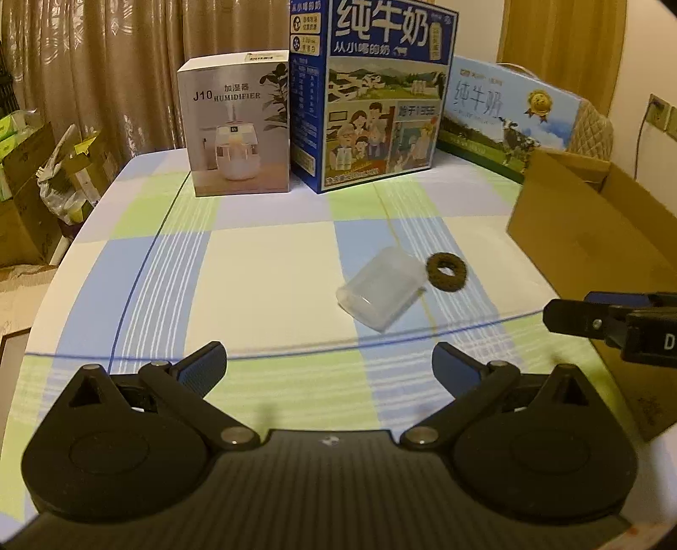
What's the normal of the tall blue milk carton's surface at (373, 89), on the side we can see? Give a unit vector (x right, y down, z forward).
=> [0.52, 0.62, -0.59]
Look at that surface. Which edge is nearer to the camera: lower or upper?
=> Upper
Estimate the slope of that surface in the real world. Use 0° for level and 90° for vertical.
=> 89 degrees
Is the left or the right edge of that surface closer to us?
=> Left
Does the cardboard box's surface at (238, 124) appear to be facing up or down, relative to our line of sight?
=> Down
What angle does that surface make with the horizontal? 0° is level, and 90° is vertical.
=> 89 degrees
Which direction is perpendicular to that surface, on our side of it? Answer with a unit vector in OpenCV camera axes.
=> [0.13, 0.70, -0.70]
